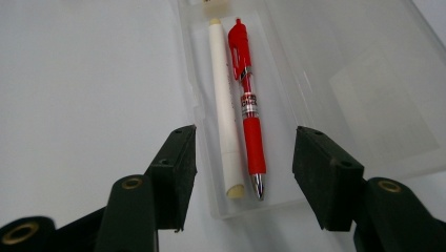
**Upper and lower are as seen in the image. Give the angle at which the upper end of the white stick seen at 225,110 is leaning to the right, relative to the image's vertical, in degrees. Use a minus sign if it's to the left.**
-7

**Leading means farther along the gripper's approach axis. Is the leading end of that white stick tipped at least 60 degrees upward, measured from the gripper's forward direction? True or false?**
False.

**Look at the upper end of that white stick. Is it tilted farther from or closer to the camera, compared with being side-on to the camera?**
Farther.

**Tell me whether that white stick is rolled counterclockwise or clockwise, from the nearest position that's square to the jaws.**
CCW.

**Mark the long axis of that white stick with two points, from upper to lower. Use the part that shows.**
213,19 and 236,197

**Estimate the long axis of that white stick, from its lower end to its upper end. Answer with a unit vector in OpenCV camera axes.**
x=-0.11, y=-0.93, z=0.36

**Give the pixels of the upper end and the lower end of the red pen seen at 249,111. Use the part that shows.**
236,18 and 261,200

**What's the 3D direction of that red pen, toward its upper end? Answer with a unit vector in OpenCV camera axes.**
x=-0.08, y=-0.92, z=0.37

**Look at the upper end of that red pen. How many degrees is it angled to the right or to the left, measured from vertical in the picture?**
8 degrees left.

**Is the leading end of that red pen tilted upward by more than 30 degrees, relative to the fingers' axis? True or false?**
True.

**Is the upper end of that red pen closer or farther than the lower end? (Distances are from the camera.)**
Farther.

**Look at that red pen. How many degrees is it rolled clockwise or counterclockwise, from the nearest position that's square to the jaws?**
6 degrees CCW.

